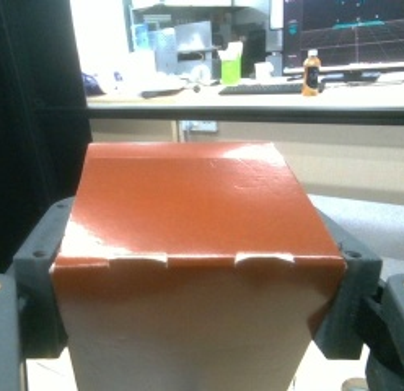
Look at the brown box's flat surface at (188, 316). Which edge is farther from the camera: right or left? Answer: The right edge.
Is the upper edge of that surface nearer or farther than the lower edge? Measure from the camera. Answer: Nearer.
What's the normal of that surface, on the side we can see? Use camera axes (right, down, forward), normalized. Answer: (0.16, 0.54, -0.82)
